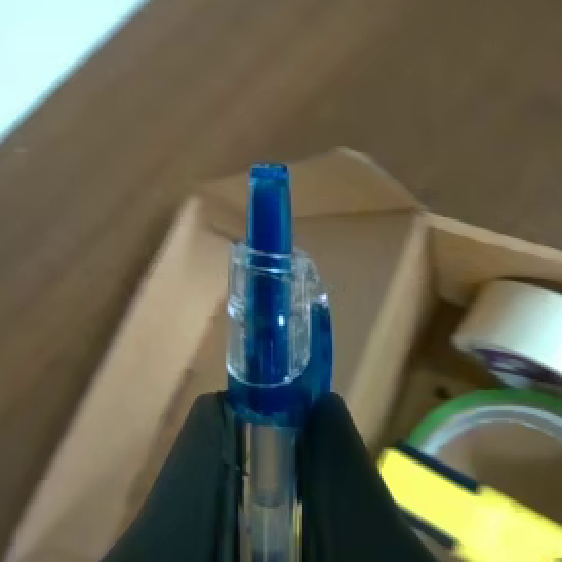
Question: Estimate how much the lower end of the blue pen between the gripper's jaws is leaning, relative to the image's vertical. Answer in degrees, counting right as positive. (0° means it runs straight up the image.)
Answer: 0

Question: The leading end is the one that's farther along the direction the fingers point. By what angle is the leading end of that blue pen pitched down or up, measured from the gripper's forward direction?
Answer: Up by 65 degrees

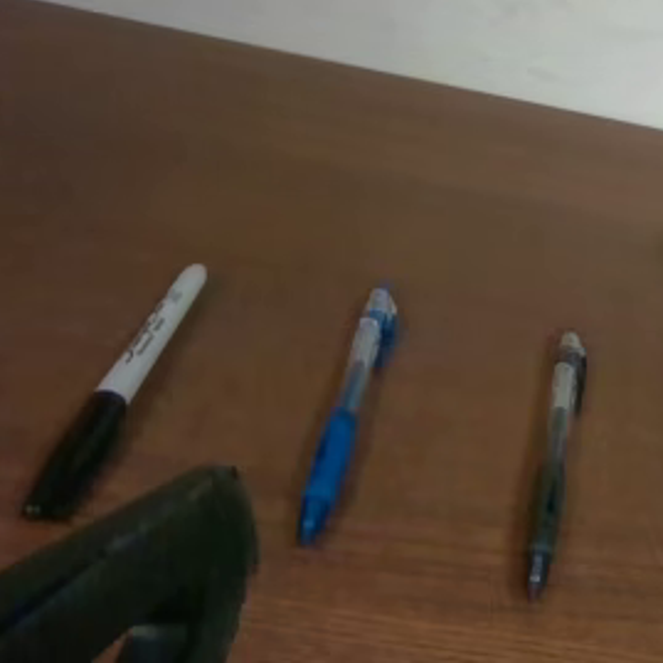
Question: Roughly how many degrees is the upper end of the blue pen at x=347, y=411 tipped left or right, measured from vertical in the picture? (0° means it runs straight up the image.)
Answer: Right by 19 degrees

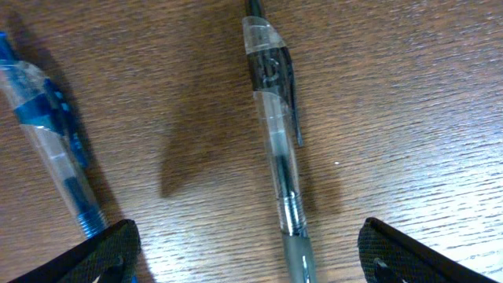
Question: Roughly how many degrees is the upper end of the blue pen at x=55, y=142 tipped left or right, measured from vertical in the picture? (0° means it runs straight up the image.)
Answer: Left by 25 degrees

